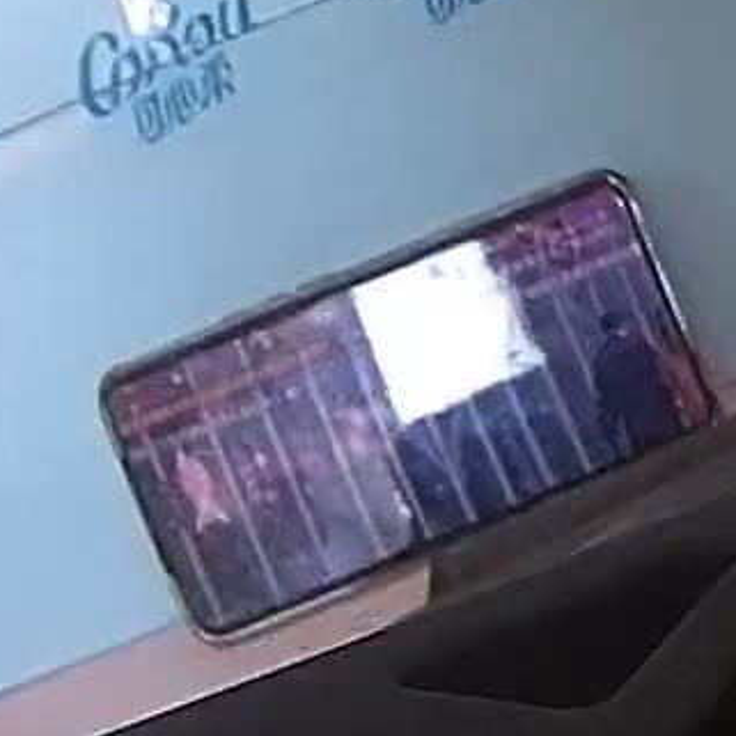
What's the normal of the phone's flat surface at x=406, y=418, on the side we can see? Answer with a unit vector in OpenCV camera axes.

x=-0.19, y=0.00, z=-0.98

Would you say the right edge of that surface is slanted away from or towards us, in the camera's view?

Towards

